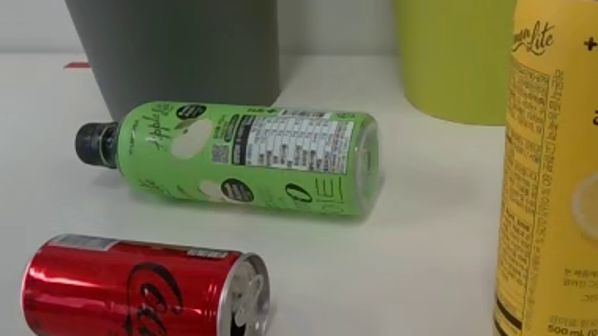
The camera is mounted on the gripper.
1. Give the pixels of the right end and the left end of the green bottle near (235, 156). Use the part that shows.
(380, 167) and (76, 144)
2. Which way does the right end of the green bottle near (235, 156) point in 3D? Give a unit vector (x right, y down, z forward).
[0.92, 0.07, -0.37]
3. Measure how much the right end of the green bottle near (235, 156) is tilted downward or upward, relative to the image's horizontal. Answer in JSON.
{"direction": "down", "degrees": 4}
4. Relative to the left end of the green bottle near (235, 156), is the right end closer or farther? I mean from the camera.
closer
